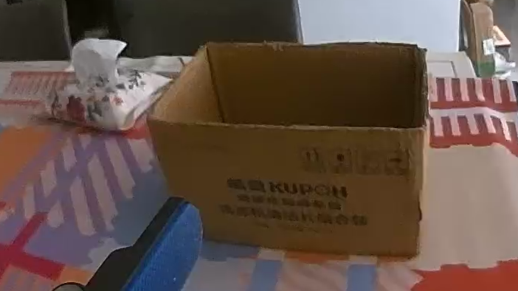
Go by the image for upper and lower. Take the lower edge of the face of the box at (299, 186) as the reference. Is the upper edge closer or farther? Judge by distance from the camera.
Closer

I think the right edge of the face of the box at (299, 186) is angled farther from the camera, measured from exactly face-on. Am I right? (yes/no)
No

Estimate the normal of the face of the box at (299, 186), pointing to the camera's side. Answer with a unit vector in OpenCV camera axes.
x=-0.29, y=0.62, z=-0.73

